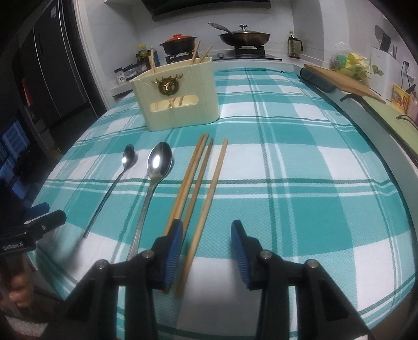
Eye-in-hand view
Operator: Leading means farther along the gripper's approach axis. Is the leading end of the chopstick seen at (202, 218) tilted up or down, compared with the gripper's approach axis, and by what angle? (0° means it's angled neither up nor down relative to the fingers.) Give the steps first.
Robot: Ends: upper (227, 138); lower (176, 297)
Axis, lower to upper (right, down, forward): [0.25, -0.70, 0.67]
Fingers: [-0.02, -0.19, 0.98]
Result: 36° up
